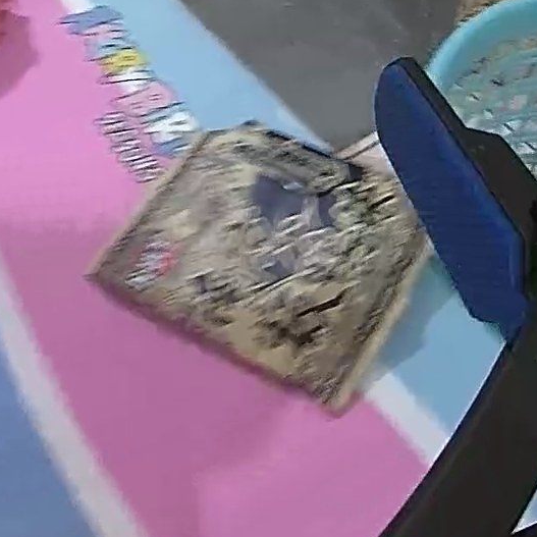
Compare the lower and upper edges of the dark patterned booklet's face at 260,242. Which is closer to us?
The lower edge.
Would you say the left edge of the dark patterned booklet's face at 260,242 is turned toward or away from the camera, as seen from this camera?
Away from the camera.
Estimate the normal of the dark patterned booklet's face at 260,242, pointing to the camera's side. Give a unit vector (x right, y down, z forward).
(-0.12, -0.42, -0.90)
